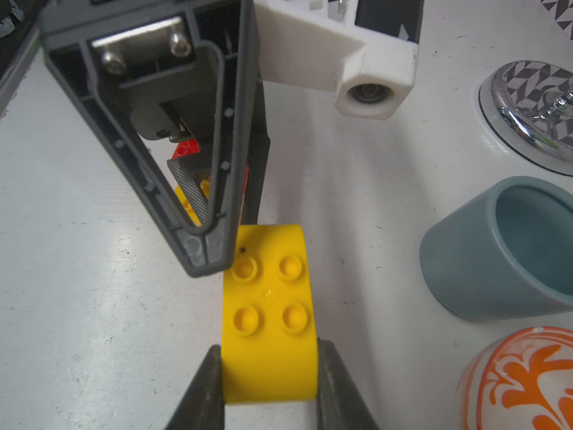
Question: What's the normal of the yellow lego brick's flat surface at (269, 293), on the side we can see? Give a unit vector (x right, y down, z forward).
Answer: [0.16, -0.40, -0.90]

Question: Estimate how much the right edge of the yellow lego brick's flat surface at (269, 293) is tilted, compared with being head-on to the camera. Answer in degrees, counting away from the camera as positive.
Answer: 6

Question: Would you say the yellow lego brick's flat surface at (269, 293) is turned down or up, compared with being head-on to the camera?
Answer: Up.

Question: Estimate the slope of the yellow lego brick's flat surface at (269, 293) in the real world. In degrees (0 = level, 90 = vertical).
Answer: 4 degrees.

